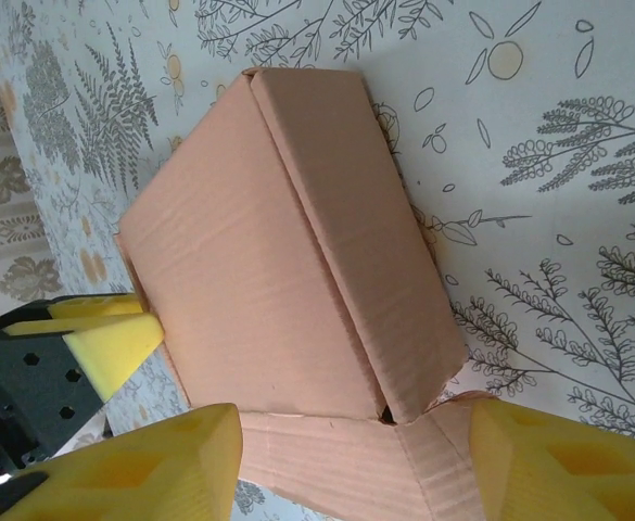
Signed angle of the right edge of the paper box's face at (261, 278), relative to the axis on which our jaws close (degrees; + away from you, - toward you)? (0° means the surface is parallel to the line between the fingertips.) -42
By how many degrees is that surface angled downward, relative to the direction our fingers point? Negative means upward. -3
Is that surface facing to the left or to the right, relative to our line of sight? left
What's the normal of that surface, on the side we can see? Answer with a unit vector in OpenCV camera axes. x=-0.72, y=0.29, z=-0.63
